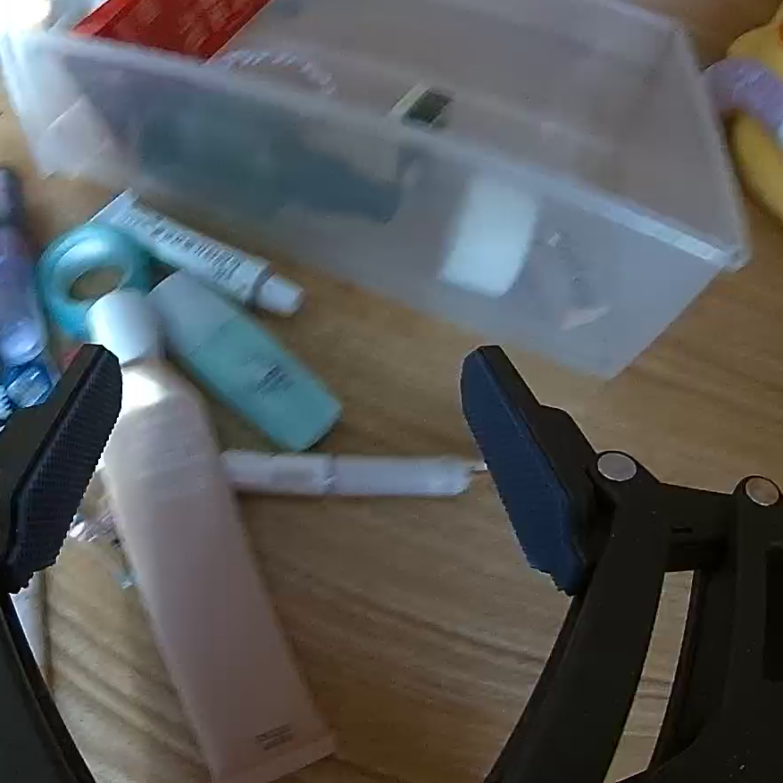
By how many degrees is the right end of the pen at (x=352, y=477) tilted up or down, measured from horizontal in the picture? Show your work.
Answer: Ends: right (x=485, y=476); left (x=220, y=469)
Result: 1 deg down
